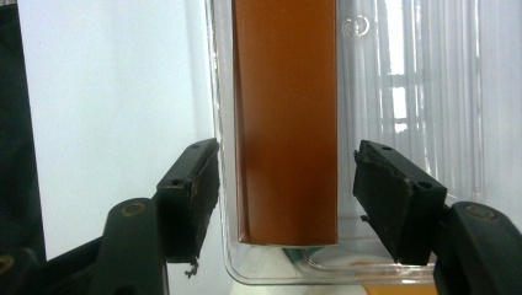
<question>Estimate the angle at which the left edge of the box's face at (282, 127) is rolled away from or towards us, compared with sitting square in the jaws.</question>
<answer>away from us by 6 deg</answer>
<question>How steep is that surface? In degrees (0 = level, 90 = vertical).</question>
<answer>1 deg</answer>
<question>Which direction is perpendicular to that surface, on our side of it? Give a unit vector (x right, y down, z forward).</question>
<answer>[-0.09, 0.09, -0.99]</answer>
